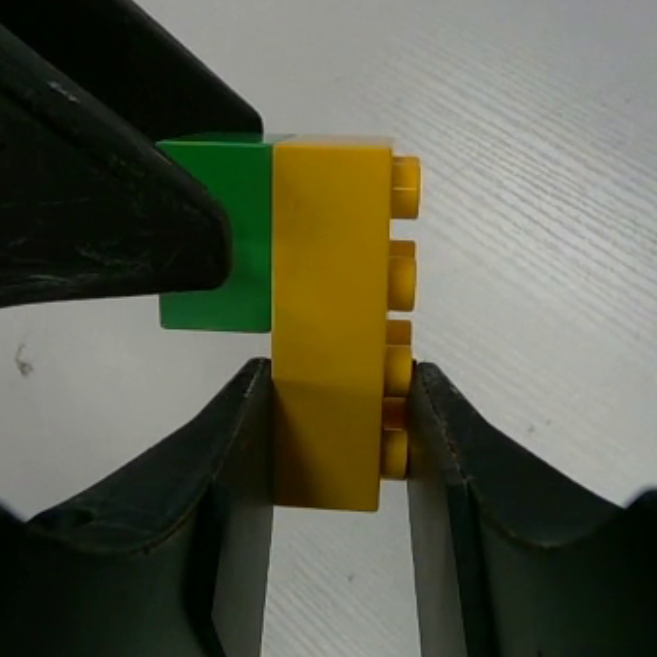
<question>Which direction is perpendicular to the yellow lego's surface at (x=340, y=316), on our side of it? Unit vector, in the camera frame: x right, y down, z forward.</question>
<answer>(-0.12, 0.27, -0.95)</answer>
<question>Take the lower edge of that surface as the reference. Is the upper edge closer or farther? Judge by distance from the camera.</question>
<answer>Closer.</answer>
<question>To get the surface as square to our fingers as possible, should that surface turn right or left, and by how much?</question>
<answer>Turn it right by 6 deg.</answer>
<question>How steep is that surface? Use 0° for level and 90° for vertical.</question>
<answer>30 deg.</answer>
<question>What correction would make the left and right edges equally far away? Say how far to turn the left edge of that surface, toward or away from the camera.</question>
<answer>Turn it toward the camera by 6 deg.</answer>
